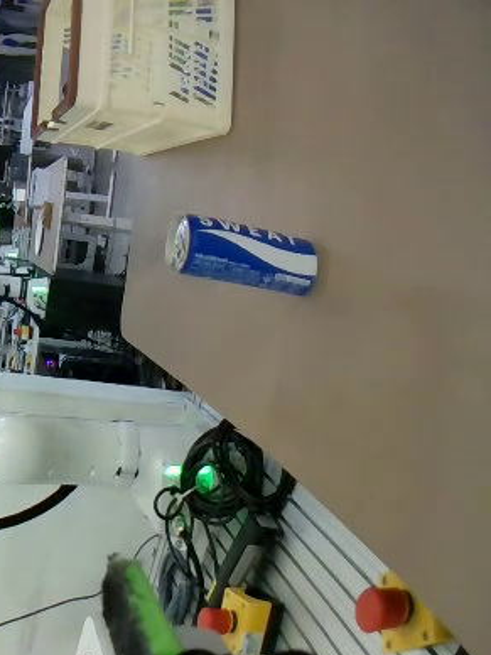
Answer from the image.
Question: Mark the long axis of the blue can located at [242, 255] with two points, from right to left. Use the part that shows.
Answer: [317, 273] and [166, 240]

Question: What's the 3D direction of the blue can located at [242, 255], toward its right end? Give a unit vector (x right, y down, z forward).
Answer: [0.90, 0.15, 0.40]

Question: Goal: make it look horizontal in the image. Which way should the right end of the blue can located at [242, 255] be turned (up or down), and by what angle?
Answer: Turn it up by 12 degrees.

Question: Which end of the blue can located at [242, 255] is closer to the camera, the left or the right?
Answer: Left.

